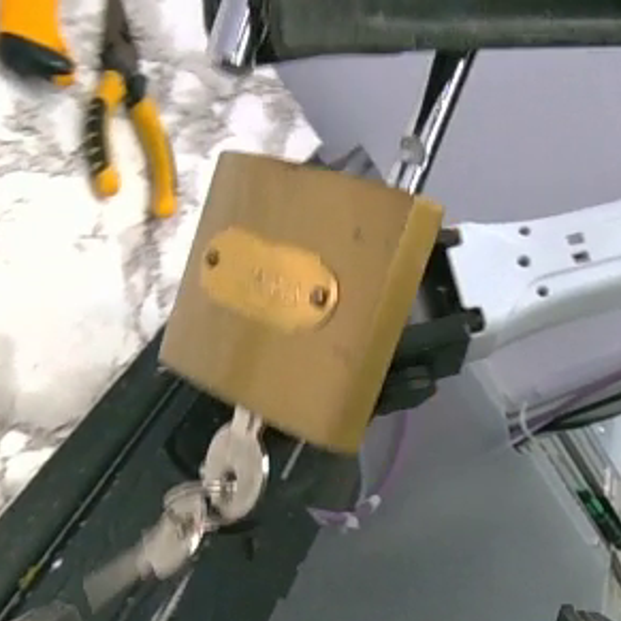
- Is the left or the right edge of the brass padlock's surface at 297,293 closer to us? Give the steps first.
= Normal (right, down, forward): [-0.50, -0.19, -0.85]
Result: the right edge
